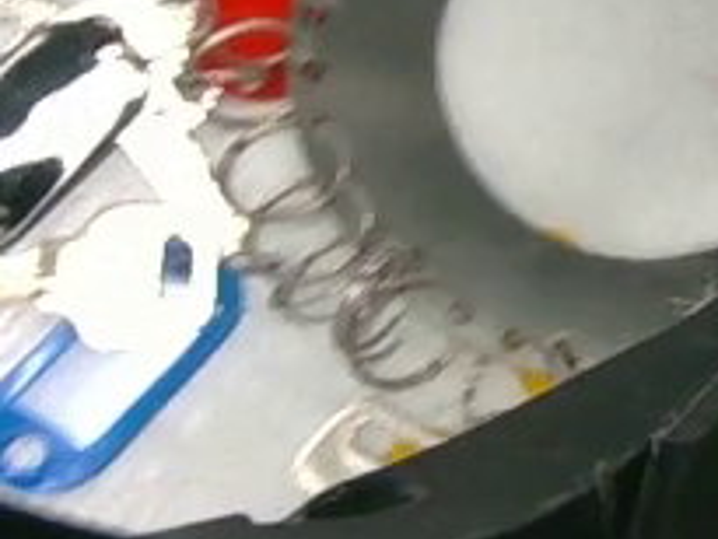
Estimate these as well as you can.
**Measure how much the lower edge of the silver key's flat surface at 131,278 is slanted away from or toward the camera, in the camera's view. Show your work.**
Normal (right, down, forward): (0.05, -0.11, -0.99)
Result: Toward the camera by 6 degrees.

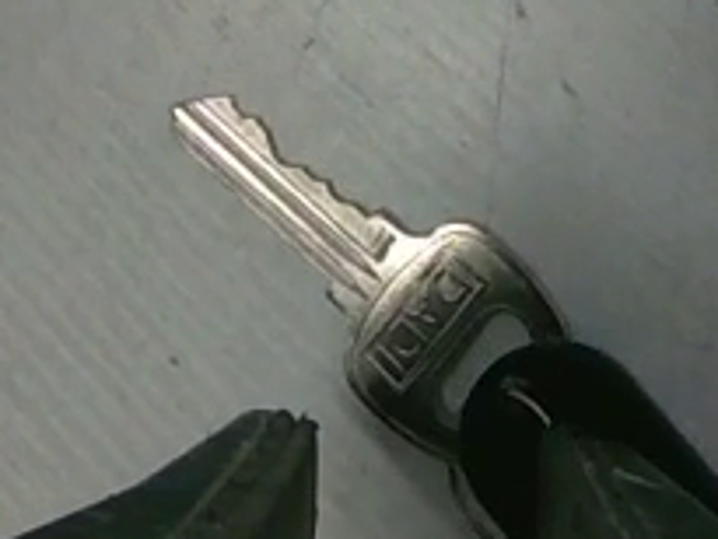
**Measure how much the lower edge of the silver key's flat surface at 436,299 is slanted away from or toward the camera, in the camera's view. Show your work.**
Normal (right, down, forward): (-0.34, 0.22, -0.91)
Result: Away from the camera by 15 degrees.

